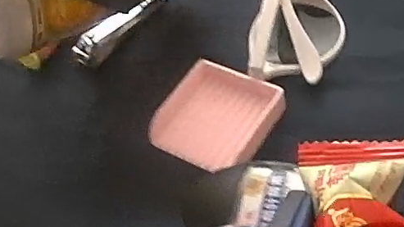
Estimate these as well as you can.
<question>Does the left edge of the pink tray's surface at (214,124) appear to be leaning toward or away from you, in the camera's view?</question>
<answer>away</answer>
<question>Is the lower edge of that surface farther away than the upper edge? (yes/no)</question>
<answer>no</answer>
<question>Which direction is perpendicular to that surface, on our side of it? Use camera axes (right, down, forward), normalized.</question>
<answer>x=-0.31, y=-0.57, z=-0.76</answer>
